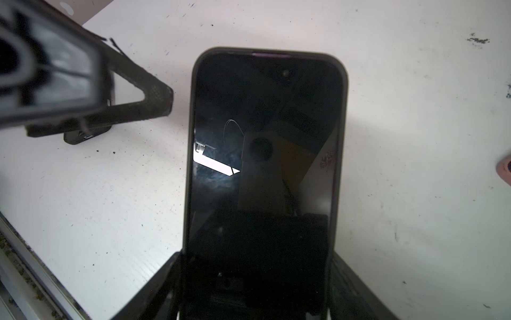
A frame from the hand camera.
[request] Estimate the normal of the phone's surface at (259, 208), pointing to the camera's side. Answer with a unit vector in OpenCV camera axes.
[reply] [-0.01, 0.03, -1.00]
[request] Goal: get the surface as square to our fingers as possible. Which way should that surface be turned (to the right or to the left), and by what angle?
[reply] turn it to the right by 2°
